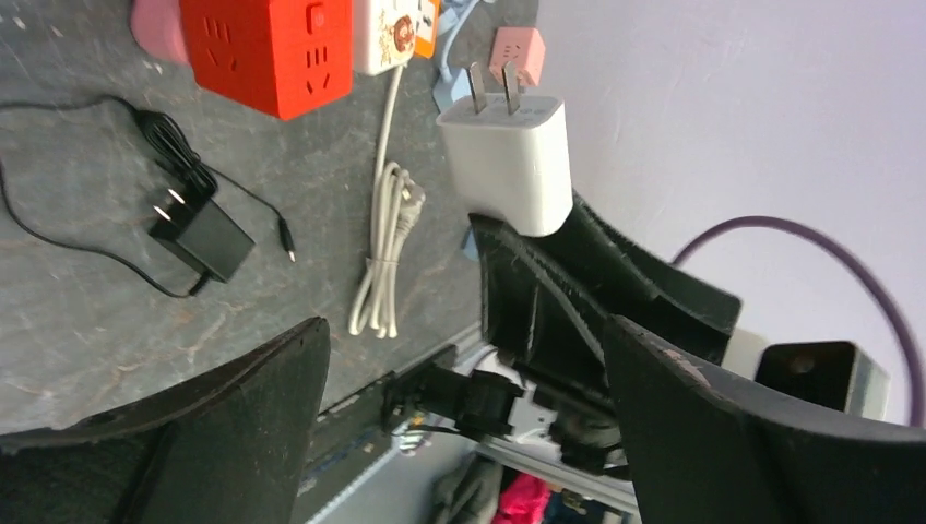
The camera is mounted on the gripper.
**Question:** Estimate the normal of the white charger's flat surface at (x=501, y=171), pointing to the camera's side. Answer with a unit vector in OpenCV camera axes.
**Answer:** [-0.43, 0.61, -0.66]

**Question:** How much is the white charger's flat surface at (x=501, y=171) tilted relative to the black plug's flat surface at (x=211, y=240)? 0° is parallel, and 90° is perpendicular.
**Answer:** 90 degrees

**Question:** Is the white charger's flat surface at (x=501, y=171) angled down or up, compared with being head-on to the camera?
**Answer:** down

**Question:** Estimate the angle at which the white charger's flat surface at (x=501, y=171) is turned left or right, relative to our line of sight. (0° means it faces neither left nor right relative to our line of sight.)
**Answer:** 25 degrees left

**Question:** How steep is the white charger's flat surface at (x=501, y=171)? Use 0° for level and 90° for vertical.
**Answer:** 89 degrees

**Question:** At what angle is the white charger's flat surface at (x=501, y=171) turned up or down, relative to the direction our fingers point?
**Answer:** 8 degrees up

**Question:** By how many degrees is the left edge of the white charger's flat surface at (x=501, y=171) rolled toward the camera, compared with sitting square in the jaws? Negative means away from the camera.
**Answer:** -25

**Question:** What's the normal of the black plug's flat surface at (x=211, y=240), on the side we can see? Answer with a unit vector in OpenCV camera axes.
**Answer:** [0.90, 0.21, -0.39]

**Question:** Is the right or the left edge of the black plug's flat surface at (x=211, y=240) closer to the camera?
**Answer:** the left edge

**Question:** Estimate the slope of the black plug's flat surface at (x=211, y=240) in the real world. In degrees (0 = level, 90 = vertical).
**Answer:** 1 degree

